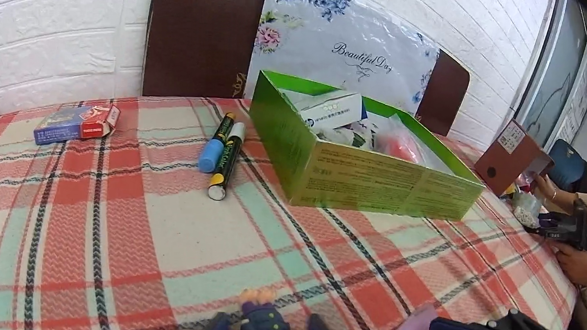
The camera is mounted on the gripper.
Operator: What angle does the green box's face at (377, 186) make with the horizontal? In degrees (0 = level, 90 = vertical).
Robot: 88 deg
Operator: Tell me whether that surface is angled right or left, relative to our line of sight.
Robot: right
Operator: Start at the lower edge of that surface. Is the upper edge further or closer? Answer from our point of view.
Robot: closer
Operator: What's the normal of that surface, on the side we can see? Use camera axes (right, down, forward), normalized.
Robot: (0.28, 0.57, -0.77)
